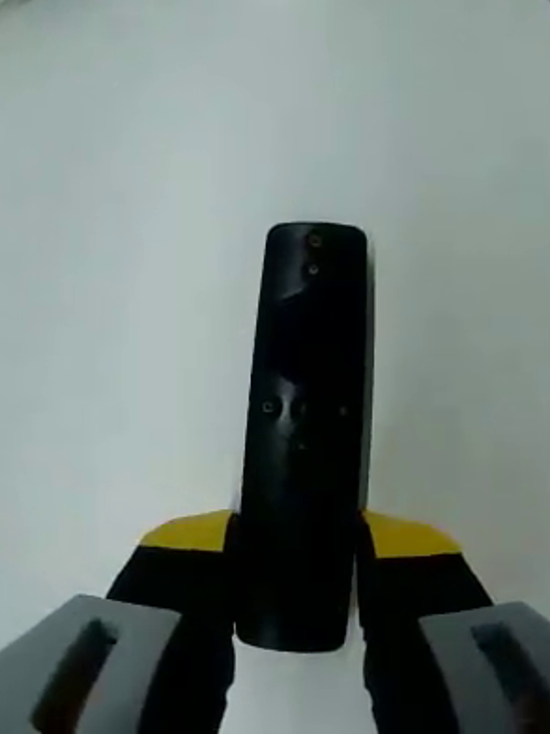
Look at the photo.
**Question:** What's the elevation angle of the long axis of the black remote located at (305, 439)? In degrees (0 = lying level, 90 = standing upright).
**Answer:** 4 deg.

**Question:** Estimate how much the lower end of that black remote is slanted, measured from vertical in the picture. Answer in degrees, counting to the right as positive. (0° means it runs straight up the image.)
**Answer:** -4

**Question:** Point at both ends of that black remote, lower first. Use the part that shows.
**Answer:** (290, 652) and (317, 223)

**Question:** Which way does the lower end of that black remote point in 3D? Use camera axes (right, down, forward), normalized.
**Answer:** (-0.08, 0.97, -0.25)

